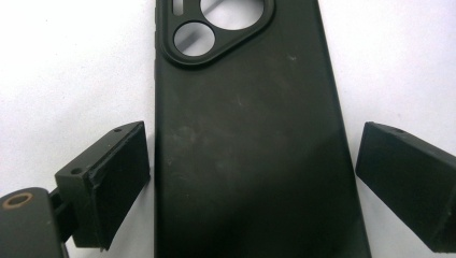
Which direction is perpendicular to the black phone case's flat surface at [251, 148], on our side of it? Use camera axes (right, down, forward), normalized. (0.00, -0.24, -0.97)
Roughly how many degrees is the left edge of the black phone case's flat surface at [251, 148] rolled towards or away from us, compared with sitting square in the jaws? 0 deg
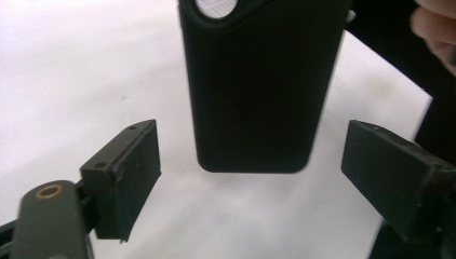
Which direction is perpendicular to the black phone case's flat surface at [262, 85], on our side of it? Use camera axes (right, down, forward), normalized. (-0.02, 0.61, -0.79)
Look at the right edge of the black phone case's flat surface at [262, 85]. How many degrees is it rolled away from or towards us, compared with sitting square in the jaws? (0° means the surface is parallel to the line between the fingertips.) towards by 1 deg
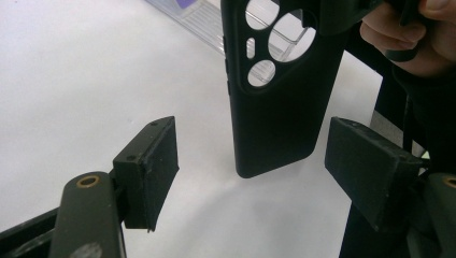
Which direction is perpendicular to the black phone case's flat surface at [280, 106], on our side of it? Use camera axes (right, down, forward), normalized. (0.33, 0.67, -0.66)
